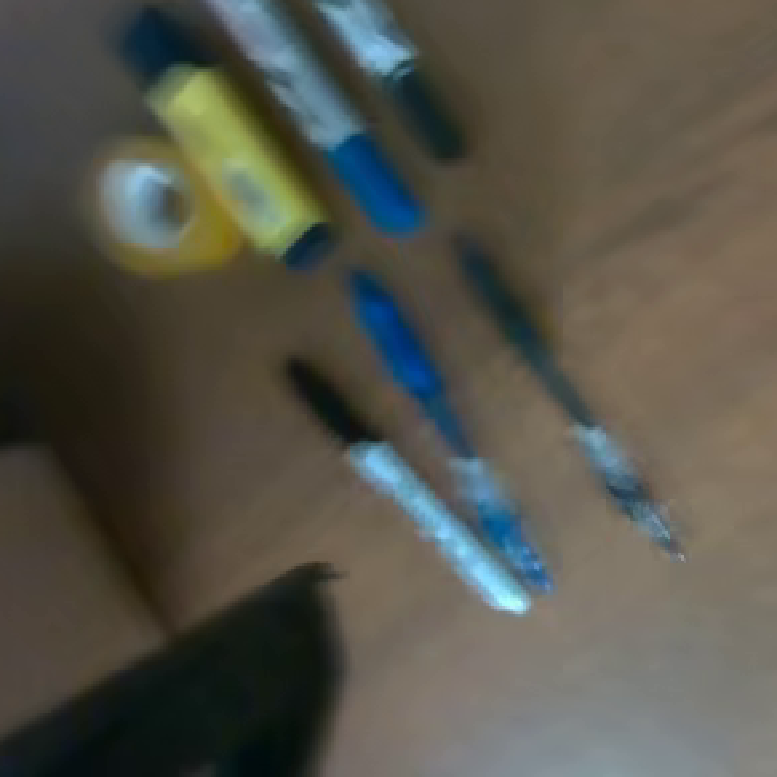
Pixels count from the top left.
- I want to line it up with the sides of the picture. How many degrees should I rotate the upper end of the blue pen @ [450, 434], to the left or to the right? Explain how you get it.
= Ends: upper [358, 271]; lower [542, 595]
Result: turn it 30° right
